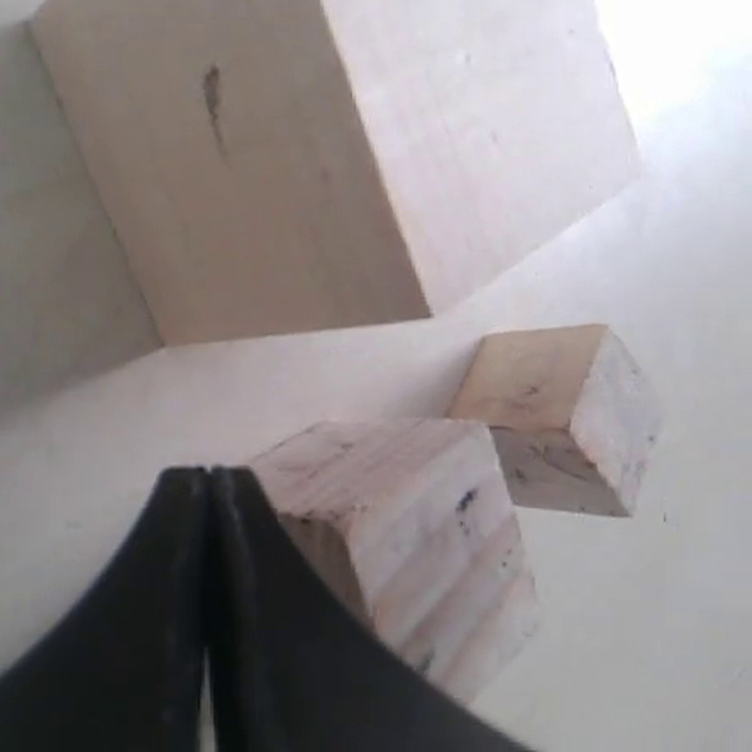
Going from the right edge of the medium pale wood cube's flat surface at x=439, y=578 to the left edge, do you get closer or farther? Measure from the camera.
closer
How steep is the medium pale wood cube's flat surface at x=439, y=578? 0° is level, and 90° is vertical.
1 degree
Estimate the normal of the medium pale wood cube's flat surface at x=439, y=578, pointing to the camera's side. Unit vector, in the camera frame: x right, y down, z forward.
x=0.74, y=-0.07, z=-0.67
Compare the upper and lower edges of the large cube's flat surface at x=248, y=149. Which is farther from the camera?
lower
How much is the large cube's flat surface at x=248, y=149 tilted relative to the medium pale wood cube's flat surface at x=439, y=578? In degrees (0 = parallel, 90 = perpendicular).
89 degrees
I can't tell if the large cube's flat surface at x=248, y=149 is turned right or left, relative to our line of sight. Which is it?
left
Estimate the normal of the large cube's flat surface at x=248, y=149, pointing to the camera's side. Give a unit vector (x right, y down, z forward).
x=-0.59, y=0.43, z=-0.68
